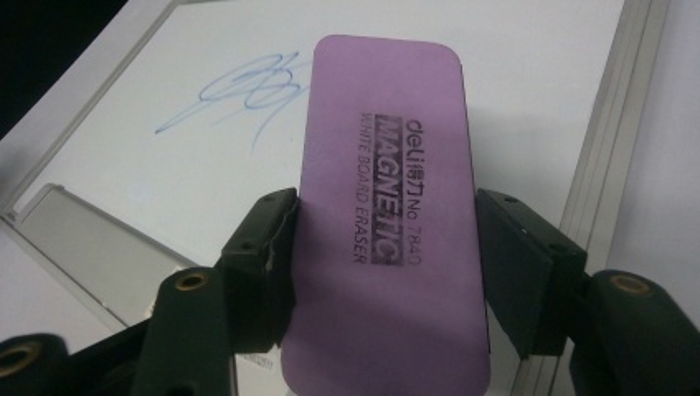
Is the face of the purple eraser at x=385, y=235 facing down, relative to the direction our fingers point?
no
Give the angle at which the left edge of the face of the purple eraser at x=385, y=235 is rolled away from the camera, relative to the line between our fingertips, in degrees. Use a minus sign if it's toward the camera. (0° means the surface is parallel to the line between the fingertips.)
0
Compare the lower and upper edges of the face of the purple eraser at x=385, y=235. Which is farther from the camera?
upper
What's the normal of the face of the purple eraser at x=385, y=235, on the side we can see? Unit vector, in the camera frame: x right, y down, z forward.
x=0.00, y=-0.34, z=-0.94
